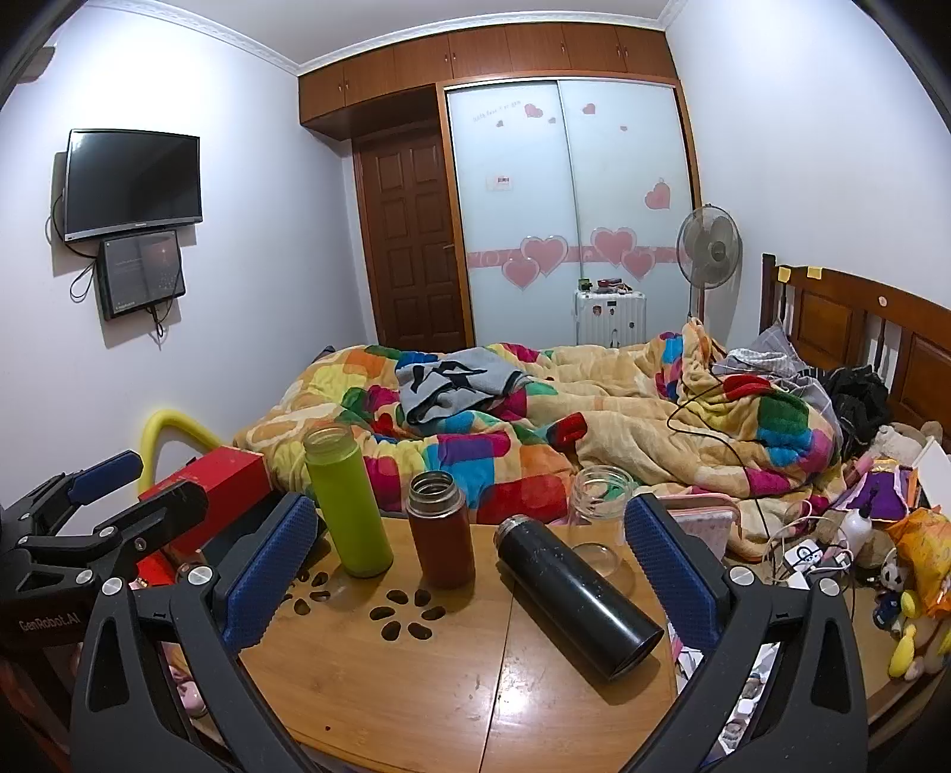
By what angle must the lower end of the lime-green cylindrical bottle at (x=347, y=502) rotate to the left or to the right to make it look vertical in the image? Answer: Turn it to the left by 17°
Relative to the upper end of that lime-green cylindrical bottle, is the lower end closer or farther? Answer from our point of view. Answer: Farther
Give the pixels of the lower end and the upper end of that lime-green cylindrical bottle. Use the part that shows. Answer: (x=371, y=576) and (x=327, y=426)
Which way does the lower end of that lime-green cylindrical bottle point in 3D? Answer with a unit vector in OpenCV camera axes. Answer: (0.09, 0.95, 0.29)
